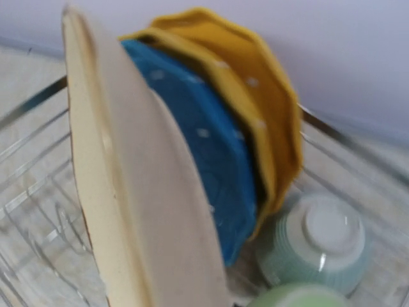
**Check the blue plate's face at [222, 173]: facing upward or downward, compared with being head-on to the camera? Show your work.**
Normal (right, down, forward): x=-0.74, y=0.42, z=-0.53
Result: Downward.

